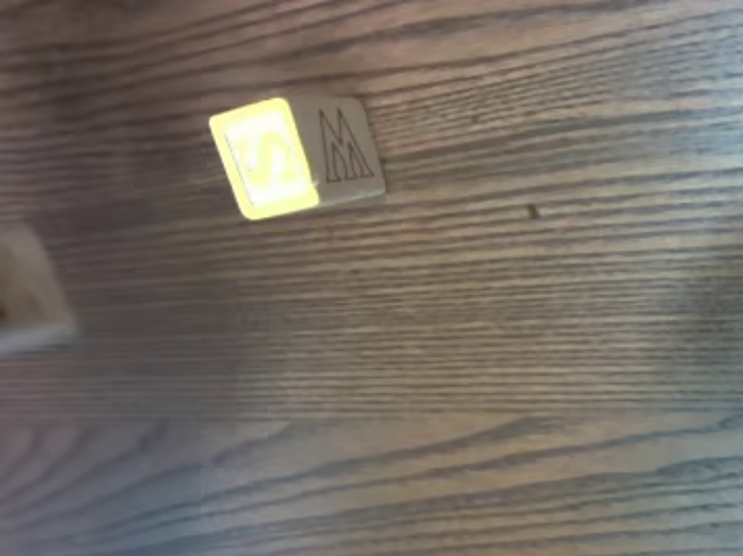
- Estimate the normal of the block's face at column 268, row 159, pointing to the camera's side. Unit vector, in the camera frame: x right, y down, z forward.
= x=-0.63, y=0.24, z=-0.74
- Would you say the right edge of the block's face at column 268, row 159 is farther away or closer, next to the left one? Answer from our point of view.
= closer
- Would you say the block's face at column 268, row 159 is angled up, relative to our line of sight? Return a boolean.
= false
